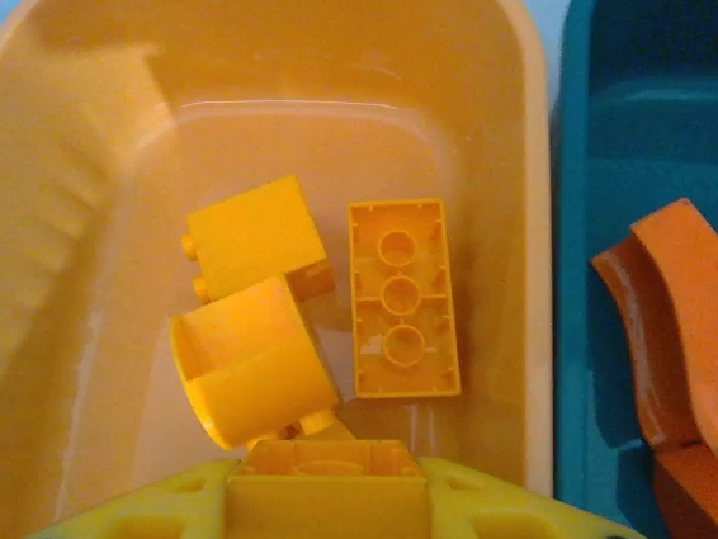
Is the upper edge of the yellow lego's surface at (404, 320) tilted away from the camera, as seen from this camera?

yep

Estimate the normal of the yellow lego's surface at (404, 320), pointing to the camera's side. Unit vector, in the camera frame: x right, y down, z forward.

x=-0.02, y=-0.35, z=-0.94

